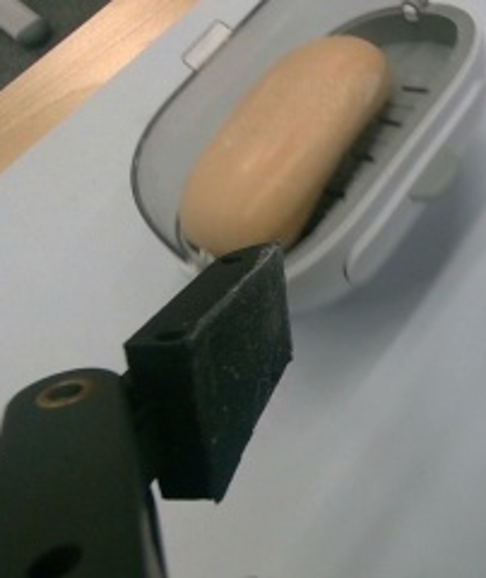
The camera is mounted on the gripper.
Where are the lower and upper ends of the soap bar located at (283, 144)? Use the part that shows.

(200, 249) and (367, 38)

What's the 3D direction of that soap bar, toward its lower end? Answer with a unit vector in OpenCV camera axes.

(-0.58, 0.82, -0.03)

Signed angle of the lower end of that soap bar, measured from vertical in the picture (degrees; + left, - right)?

39

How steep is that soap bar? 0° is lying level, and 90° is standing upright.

1°

